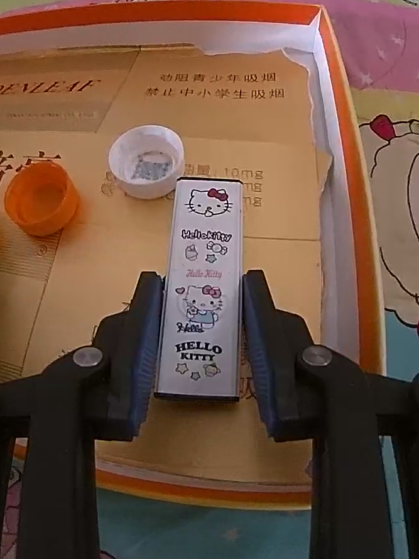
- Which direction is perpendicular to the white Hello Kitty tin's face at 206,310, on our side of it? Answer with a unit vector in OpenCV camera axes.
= [-0.03, -0.35, -0.94]
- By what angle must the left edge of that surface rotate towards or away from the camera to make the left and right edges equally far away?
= turn it 2° towards the camera
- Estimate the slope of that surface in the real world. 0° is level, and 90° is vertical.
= 4°
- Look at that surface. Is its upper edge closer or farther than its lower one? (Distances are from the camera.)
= farther
